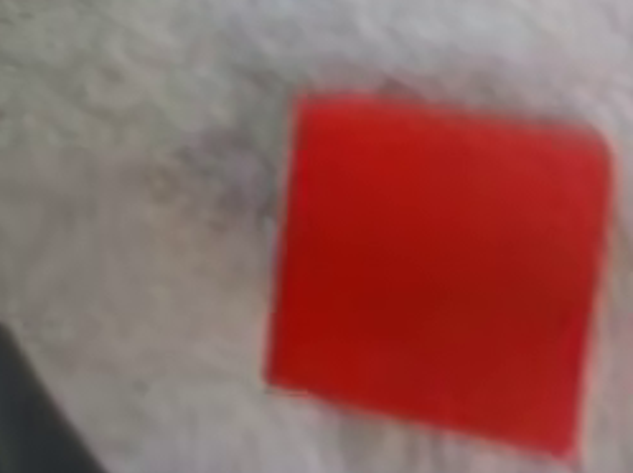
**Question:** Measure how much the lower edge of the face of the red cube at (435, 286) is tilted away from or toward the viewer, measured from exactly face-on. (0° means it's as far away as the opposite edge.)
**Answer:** 8° away from the viewer

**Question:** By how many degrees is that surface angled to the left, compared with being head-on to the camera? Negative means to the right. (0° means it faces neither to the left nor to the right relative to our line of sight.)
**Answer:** 0

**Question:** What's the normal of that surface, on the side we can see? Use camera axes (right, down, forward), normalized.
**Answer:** x=-0.07, y=0.11, z=-0.99

